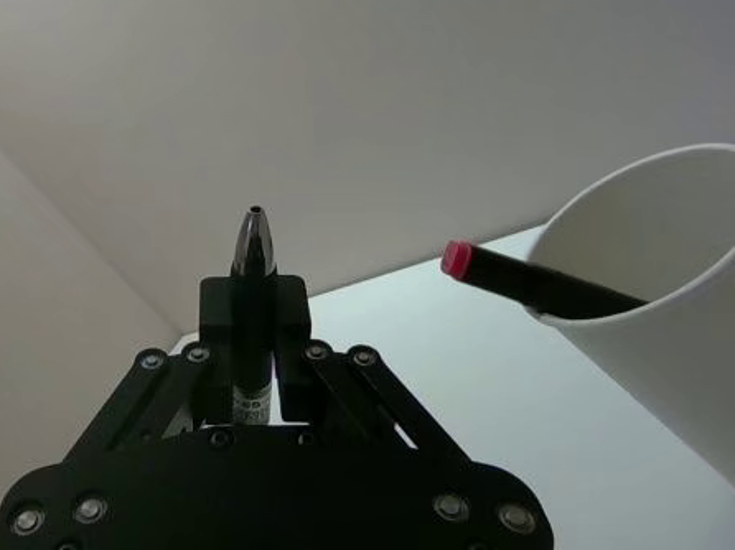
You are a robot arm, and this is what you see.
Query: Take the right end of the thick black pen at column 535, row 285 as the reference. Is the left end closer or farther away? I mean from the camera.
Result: closer
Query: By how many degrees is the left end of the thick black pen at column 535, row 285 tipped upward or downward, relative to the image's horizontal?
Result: 16 degrees up
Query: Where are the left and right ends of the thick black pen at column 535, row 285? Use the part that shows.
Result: column 442, row 258 and column 640, row 315
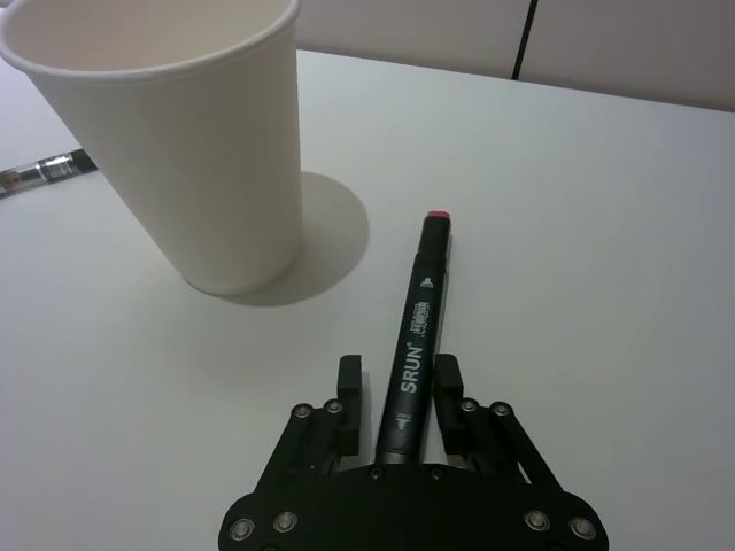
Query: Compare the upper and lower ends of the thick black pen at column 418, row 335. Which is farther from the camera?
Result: upper
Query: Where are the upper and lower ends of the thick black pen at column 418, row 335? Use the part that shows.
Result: column 437, row 210 and column 397, row 467
